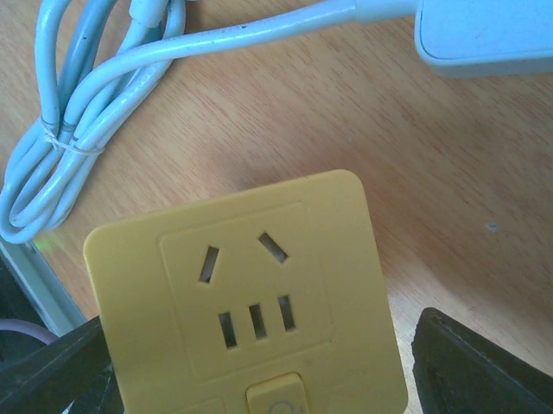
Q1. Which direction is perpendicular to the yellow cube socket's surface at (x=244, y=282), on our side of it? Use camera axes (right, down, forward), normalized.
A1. x=0.12, y=-0.03, z=-0.99

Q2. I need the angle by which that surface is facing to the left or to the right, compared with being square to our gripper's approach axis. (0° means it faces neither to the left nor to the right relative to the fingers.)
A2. Right by 8 degrees

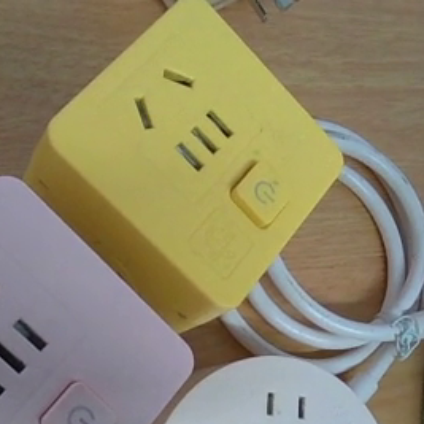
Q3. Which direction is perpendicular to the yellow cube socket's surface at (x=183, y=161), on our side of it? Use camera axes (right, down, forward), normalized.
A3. x=0.44, y=-0.35, z=-0.83

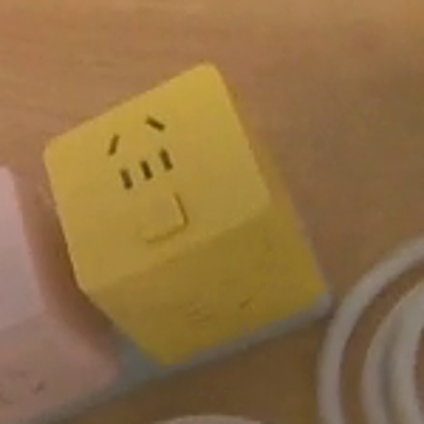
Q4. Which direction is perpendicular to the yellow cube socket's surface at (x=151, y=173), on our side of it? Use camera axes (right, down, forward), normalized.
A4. x=-0.33, y=-0.48, z=-0.81

